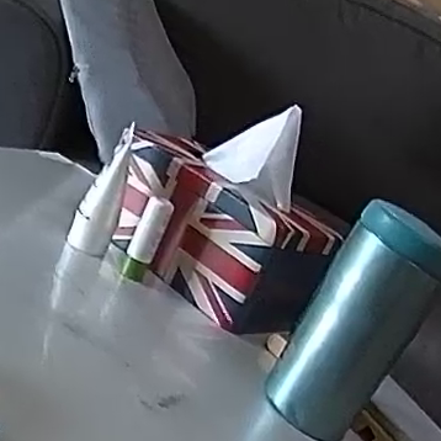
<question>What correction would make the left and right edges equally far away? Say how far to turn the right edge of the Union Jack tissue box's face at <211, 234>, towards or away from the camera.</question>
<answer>turn it away from the camera by 33°</answer>
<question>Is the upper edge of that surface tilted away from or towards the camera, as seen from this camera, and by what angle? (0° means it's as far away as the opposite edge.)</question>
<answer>0°</answer>
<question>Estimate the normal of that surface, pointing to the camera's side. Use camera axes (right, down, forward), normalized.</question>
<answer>[-0.54, -0.02, -0.84]</answer>
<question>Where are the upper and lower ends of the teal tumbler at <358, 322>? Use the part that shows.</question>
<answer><418, 218> and <293, 426></answer>
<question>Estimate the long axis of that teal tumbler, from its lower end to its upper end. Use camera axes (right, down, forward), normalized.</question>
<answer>[0.42, -0.87, -0.25]</answer>
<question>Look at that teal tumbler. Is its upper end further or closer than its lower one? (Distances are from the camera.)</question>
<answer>closer</answer>
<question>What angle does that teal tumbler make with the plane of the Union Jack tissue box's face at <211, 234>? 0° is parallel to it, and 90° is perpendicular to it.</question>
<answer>0°</answer>
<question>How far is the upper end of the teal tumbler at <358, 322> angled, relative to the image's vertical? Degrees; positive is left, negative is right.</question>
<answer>-31</answer>
